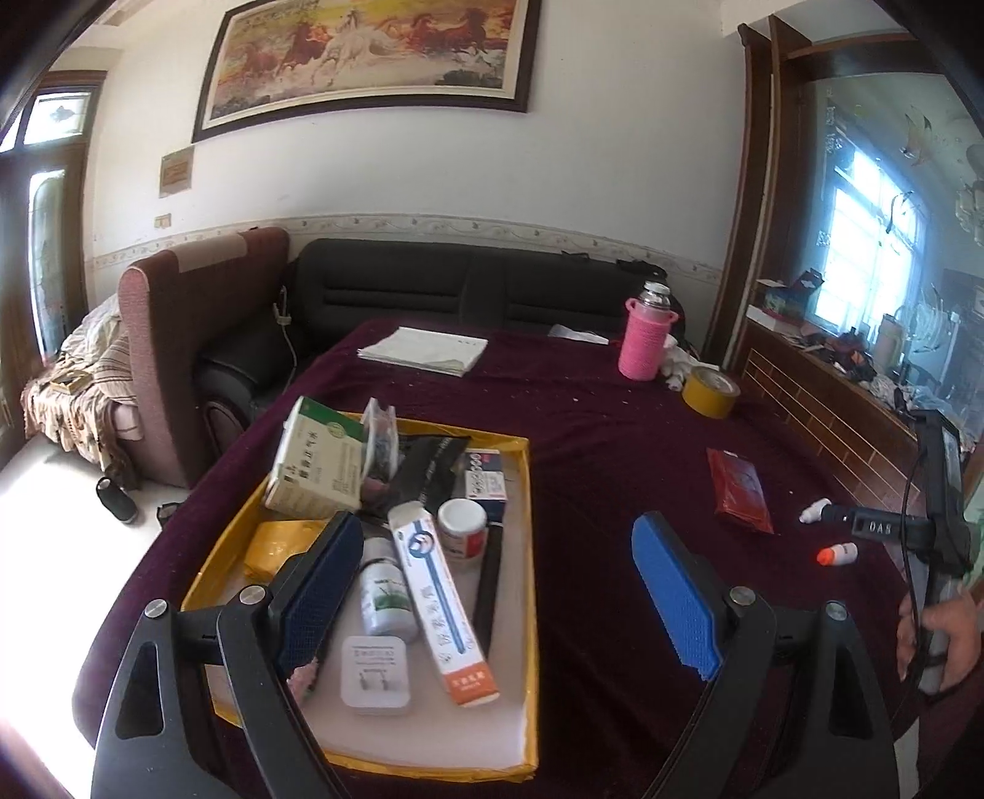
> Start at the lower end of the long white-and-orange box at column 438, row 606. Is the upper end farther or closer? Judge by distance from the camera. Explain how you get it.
Ends: upper column 406, row 504; lower column 477, row 706
Axis, lower to upper (right, down, forward): x=-0.36, y=-0.66, z=0.66
Result: farther
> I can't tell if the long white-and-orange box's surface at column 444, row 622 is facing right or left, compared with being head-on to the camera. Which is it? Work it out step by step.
Normal (right, down, forward): x=-0.29, y=-0.59, z=-0.76
Result: left
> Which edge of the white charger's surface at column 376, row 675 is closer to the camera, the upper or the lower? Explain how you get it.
Normal (right, down, forward): x=0.14, y=-0.89, z=-0.44
Result: lower
